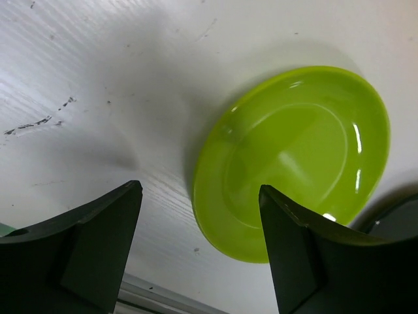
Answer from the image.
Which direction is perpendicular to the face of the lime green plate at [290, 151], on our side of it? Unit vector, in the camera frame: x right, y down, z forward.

[0.26, 0.41, -0.87]

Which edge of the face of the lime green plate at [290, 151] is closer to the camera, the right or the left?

left

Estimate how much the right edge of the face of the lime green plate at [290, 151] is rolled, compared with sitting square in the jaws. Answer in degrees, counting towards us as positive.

-16

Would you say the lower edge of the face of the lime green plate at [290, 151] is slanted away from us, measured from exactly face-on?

yes

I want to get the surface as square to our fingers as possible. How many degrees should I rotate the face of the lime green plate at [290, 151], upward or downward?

turn it 25° down

